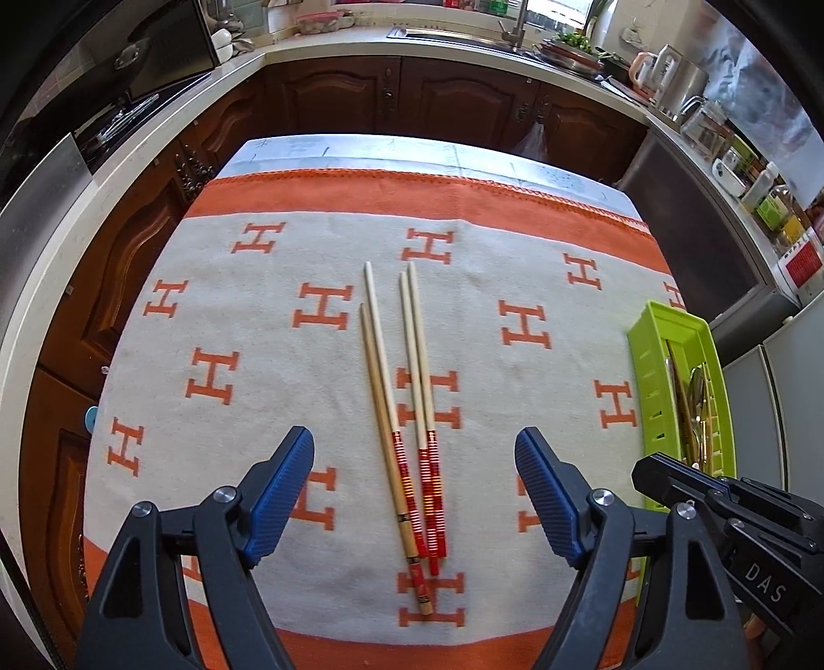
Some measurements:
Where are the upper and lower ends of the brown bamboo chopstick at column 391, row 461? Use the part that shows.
column 362, row 304 and column 426, row 614

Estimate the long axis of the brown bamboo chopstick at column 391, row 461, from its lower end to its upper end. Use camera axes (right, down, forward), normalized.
(-0.21, -0.86, 0.46)

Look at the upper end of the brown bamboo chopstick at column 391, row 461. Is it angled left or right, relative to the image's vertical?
Left

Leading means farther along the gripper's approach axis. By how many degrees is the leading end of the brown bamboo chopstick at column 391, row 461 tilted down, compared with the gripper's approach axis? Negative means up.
-49

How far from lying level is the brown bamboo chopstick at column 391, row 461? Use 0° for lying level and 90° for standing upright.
1°

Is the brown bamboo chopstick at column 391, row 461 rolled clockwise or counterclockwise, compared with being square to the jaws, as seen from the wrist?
Counterclockwise

